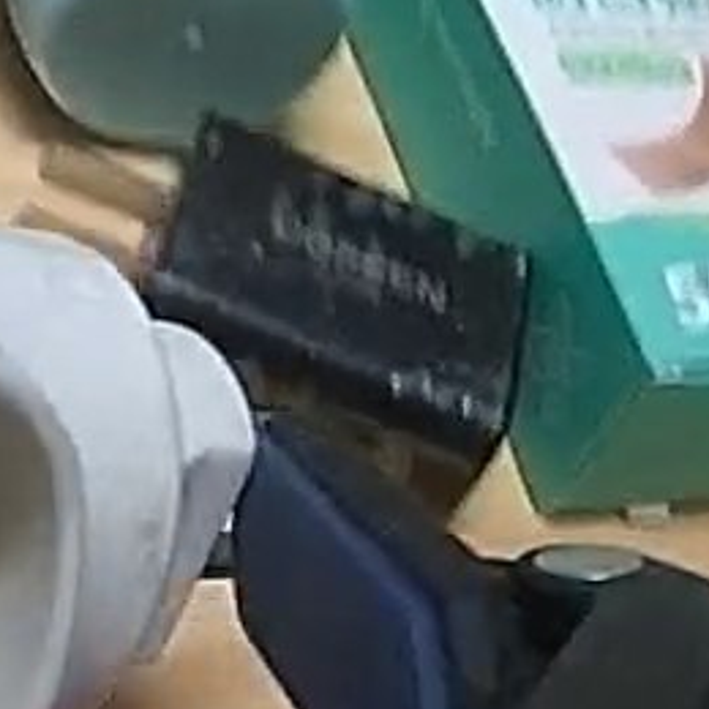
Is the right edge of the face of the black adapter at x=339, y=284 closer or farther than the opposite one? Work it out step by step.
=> Normal (right, down, forward): x=0.41, y=-0.59, z=-0.70
Result: farther
